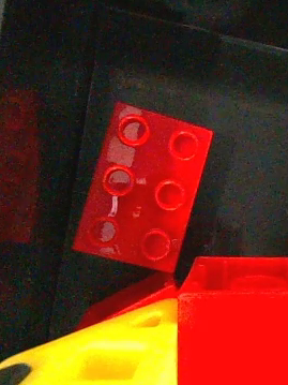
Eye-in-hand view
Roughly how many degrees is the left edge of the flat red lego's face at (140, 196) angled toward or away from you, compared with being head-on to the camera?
Away from me by 2°
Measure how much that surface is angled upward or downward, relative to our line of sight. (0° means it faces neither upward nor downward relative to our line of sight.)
Upward by 1°
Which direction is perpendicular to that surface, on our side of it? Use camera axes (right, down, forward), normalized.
[-0.03, -0.02, -1.00]
